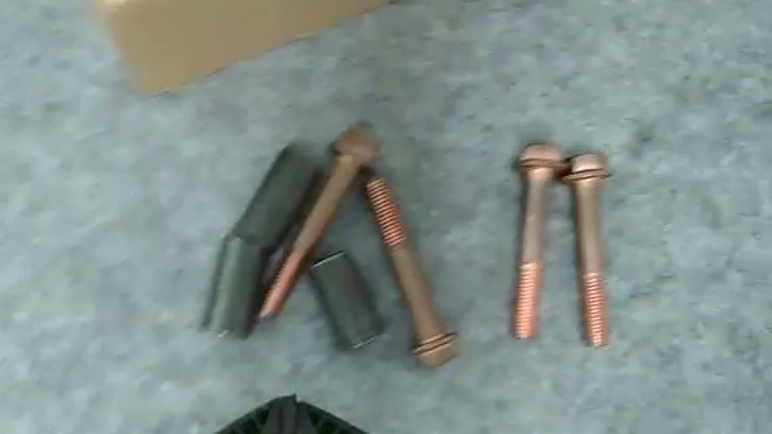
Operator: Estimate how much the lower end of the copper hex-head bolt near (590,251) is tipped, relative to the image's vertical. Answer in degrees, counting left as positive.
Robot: -4
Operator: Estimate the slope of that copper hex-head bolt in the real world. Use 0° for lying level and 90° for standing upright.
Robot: 4°
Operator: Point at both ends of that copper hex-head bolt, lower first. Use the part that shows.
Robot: (597,346) and (583,154)
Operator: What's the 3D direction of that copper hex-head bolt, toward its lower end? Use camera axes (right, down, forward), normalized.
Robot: (0.10, 0.99, -0.08)
